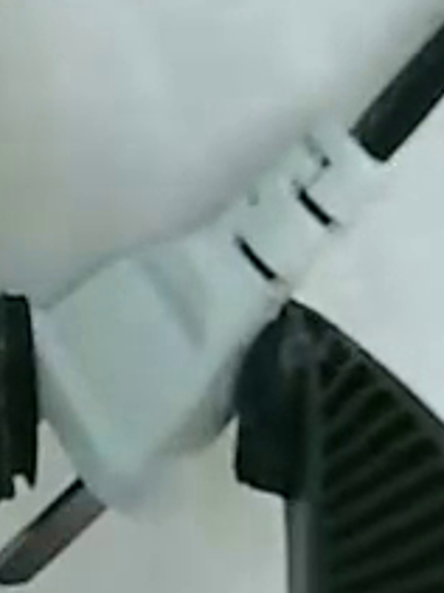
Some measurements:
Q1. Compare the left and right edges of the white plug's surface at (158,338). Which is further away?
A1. left

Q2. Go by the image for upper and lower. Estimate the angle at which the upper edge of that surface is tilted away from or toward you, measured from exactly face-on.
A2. 8° toward

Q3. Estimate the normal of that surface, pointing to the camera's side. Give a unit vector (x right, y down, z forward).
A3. [-0.16, 0.10, -0.98]

